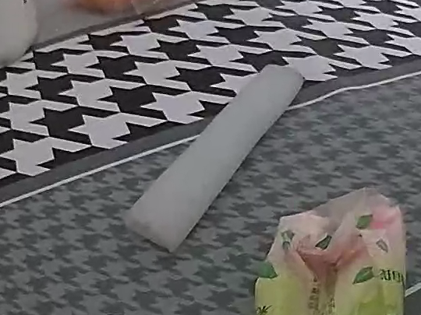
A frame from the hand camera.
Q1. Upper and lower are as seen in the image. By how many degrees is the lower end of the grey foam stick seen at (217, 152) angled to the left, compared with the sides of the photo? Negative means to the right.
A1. 39

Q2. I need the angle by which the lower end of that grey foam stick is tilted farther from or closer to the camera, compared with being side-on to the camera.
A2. 40 degrees closer to the camera

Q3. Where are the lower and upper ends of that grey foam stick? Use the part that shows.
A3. (147, 241) and (290, 65)

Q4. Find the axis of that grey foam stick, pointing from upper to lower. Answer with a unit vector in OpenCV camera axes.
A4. x=-0.51, y=0.62, z=-0.60

